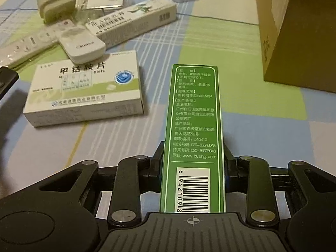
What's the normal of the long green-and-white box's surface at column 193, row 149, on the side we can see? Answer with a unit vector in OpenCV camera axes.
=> [-0.06, -0.52, -0.85]
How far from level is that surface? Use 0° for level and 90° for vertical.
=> 2 degrees.
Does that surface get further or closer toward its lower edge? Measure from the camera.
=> Closer.
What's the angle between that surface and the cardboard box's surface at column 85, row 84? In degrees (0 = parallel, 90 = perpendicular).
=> 3 degrees.
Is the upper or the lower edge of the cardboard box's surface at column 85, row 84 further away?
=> Upper.
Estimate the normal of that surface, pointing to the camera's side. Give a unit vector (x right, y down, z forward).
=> [-0.02, -0.54, -0.84]
